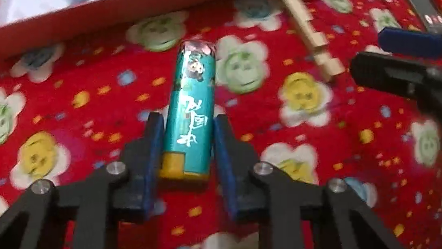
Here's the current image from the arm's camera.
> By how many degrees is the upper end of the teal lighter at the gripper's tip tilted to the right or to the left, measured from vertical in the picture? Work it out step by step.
Ends: upper 199,40; lower 184,181
Result: Right by 6°.
